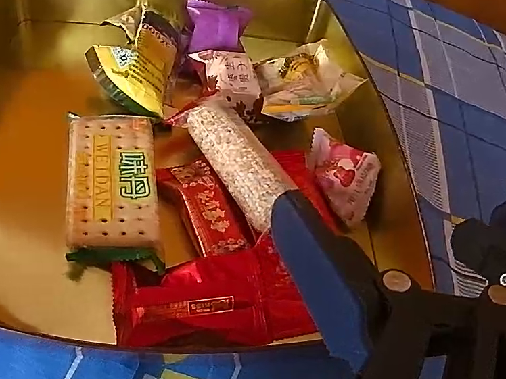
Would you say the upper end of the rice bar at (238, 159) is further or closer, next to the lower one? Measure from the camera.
further
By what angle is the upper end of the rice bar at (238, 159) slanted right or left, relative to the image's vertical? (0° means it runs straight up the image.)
left by 35°
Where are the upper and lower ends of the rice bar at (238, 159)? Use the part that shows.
(194, 96) and (280, 221)
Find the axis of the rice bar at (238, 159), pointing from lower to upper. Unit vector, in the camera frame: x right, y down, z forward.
(-0.53, -0.77, 0.35)
